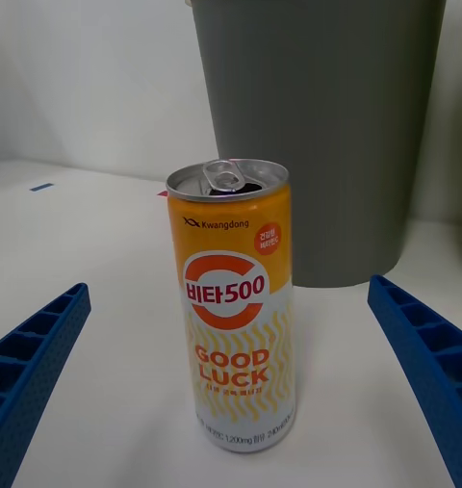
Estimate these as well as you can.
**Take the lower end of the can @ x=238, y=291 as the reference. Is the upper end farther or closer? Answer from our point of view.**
closer

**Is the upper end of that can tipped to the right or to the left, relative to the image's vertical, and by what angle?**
to the left by 3 degrees

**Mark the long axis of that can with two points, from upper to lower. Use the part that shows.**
x=230, y=159 and x=246, y=452

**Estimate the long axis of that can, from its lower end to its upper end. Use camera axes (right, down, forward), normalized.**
[-0.05, -0.90, -0.44]

